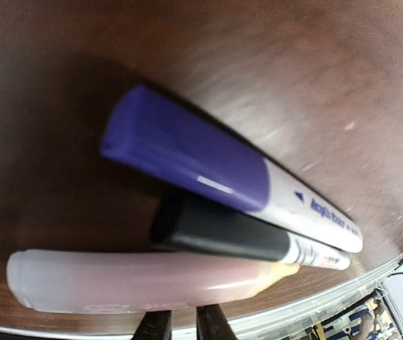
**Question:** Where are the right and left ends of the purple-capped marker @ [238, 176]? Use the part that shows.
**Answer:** [362, 247] and [112, 111]

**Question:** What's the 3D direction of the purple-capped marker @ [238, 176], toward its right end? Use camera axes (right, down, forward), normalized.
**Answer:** x=0.76, y=0.37, z=0.53

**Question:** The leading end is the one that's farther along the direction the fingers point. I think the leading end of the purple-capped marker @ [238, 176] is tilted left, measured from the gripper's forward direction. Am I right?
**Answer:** no

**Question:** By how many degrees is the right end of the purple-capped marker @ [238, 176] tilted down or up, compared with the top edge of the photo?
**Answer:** 29° down

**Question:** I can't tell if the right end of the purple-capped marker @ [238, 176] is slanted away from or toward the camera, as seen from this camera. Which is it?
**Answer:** away

